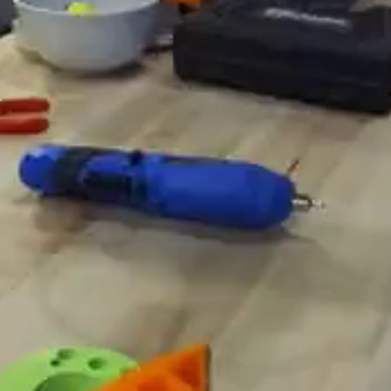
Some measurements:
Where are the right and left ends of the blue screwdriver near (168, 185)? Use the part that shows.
(313, 207) and (21, 163)

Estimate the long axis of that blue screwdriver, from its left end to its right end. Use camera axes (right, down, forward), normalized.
(0.94, 0.14, -0.30)

